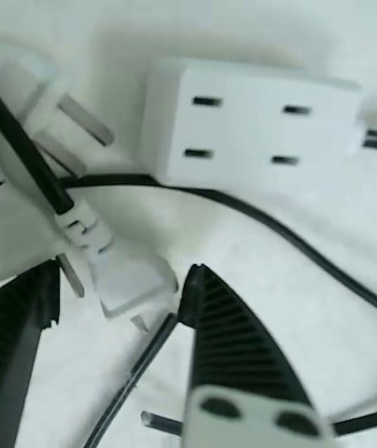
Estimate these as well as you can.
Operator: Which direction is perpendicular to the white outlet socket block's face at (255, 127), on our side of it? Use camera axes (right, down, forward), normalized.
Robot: [0.30, 0.37, -0.88]
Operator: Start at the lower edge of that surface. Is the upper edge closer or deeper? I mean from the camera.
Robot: closer
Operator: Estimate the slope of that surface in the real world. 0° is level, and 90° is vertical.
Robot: 2 degrees
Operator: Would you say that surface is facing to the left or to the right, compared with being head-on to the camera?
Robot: right
